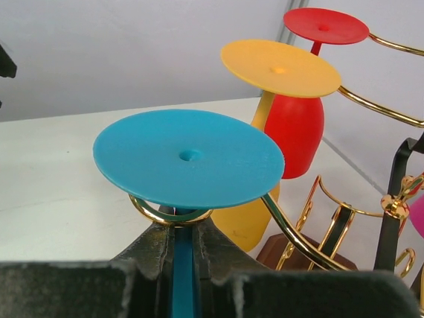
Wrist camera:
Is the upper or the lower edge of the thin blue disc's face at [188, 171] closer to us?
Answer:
lower
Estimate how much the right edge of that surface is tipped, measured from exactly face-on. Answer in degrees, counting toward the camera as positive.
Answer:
-5
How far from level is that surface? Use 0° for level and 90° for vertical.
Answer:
7°
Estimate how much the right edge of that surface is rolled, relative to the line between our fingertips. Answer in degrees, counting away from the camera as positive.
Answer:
2
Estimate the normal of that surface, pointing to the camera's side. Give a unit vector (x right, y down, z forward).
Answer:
x=0.10, y=-0.82, z=-0.56
